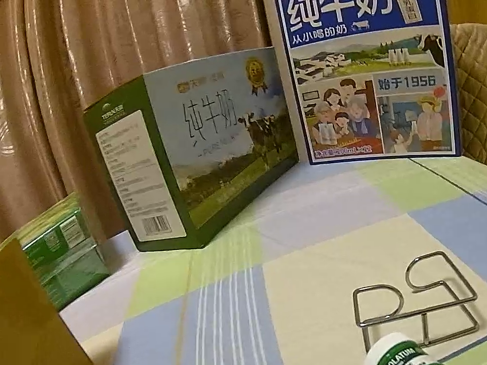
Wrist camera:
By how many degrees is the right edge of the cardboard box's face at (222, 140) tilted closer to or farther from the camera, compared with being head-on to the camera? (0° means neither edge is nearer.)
Farther by 51°.

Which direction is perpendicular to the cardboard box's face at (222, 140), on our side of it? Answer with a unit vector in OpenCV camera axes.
x=0.80, y=-0.11, z=-0.59

